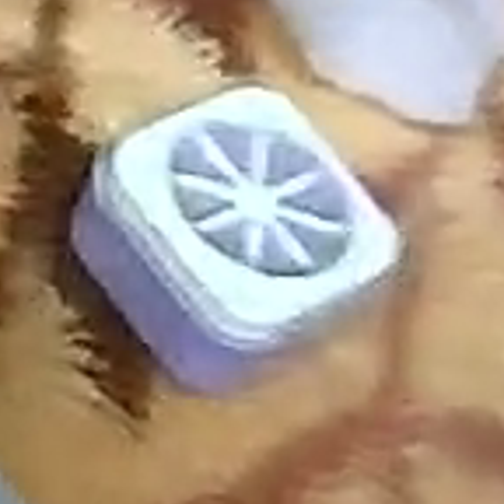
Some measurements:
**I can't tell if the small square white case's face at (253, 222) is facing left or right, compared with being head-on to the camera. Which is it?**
right

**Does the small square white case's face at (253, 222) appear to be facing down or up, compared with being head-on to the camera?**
up

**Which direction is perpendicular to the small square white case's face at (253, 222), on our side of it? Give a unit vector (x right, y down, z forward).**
[0.37, -0.60, -0.71]

